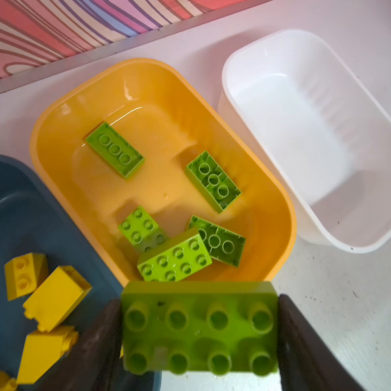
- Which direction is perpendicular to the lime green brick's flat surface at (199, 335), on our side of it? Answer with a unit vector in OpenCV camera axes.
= [-0.05, 0.05, -1.00]
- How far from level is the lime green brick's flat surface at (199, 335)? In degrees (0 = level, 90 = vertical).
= 21°.
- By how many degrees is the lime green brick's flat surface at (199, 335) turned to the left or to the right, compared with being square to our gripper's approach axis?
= 5° left.
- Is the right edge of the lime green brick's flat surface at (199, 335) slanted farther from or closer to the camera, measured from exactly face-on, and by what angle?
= 3° closer.
